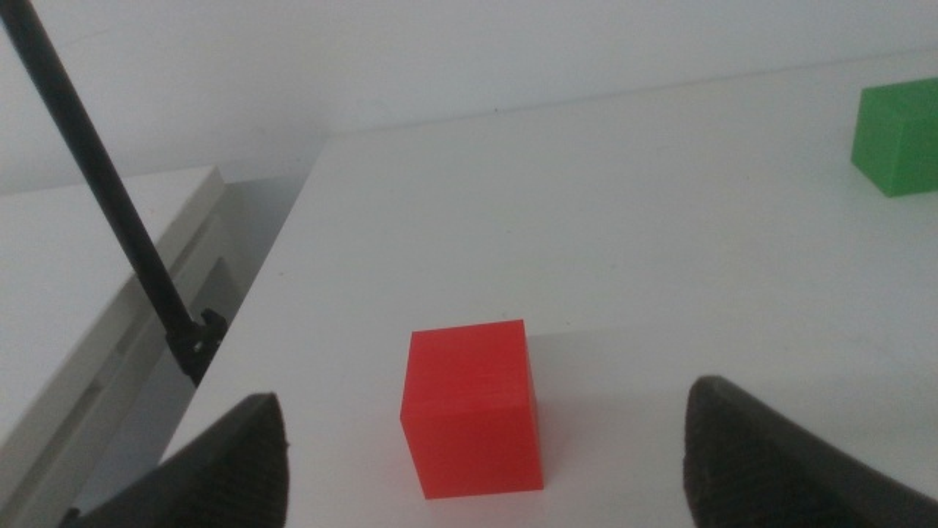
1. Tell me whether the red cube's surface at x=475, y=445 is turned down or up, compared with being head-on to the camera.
Down
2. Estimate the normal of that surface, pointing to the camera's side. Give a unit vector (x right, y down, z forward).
[0.01, 0.57, -0.82]
